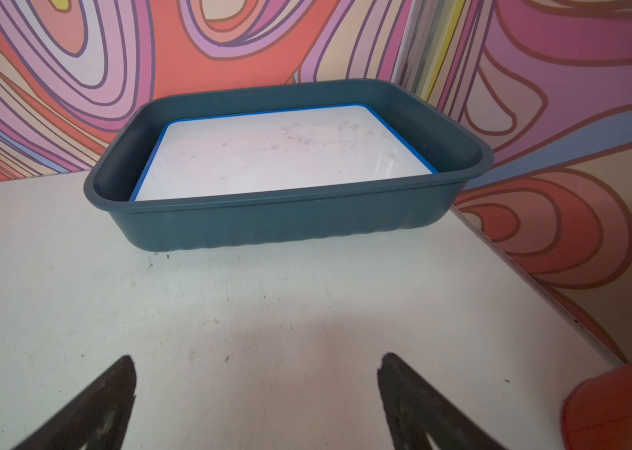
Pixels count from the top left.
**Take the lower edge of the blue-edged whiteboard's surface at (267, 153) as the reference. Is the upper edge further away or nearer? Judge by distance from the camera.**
further away

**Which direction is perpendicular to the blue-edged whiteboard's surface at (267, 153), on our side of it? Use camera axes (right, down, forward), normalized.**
[0.10, -0.73, -0.68]

